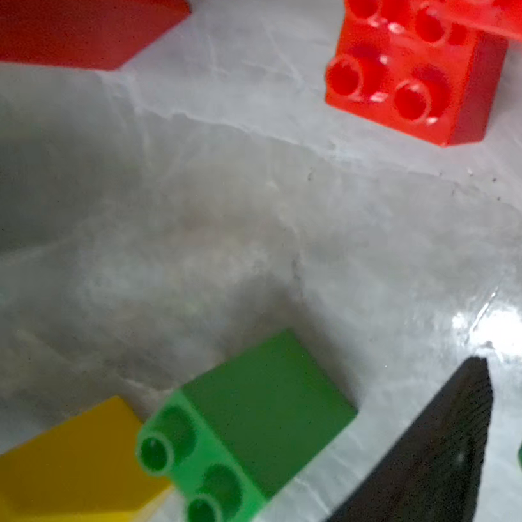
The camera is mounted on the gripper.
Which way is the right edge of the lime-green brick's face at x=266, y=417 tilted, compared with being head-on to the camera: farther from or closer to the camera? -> Farther
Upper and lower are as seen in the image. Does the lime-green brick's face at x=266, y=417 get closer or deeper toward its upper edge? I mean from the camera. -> Deeper
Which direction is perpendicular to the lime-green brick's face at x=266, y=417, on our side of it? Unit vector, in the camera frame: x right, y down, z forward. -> [0.43, -0.59, -0.68]
